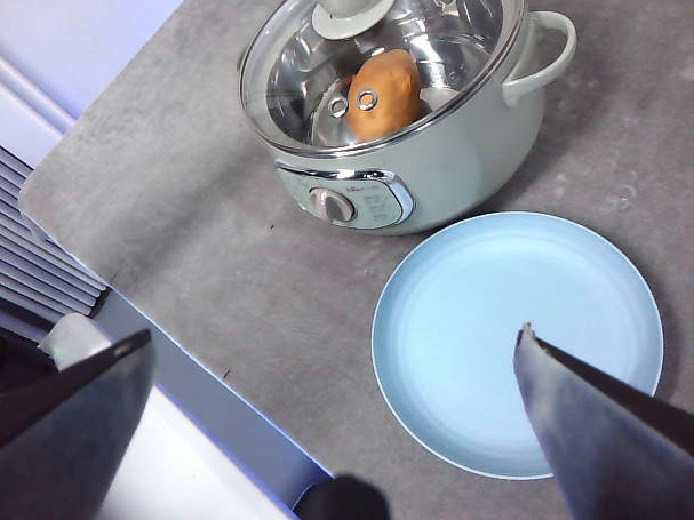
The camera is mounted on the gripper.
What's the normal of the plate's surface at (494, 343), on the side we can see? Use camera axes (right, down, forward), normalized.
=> x=-0.38, y=-0.44, z=-0.82
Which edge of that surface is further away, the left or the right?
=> Left.
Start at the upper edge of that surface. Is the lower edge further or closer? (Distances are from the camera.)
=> Closer.
